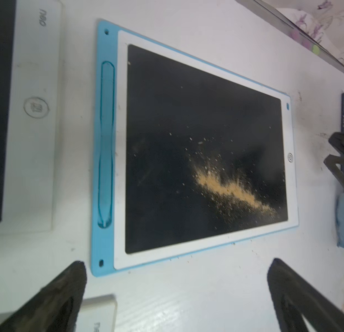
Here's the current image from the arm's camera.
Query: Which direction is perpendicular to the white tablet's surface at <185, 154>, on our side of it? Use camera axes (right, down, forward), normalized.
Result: [0.48, -0.08, -0.87]
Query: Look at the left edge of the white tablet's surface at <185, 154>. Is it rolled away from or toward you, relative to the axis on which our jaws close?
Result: toward
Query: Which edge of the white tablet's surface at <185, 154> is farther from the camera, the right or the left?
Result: right
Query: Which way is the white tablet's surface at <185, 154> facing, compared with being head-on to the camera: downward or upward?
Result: up
